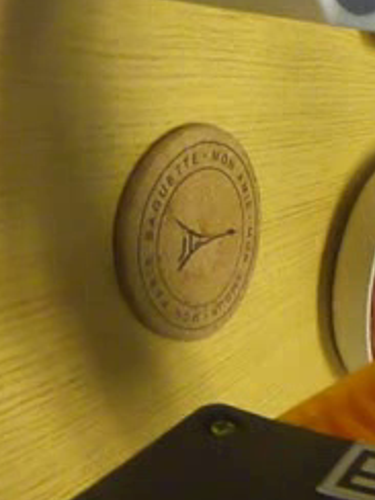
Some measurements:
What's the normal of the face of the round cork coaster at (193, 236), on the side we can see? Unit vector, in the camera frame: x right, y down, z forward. [0.80, 0.16, -0.58]
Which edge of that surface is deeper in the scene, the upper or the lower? Lower
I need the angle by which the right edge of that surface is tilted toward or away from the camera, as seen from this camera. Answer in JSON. {"direction": "away", "degrees": 54}
